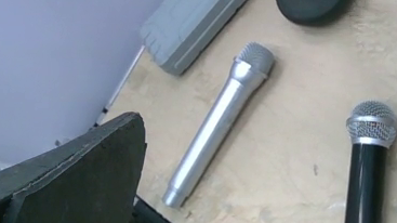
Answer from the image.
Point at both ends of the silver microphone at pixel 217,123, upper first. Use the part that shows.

264,46 and 168,205

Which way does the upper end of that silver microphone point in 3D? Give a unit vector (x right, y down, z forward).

(0.51, -0.85, -0.13)

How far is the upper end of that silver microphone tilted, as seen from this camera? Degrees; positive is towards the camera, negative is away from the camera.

8

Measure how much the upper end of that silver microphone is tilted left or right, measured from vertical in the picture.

31 deg right

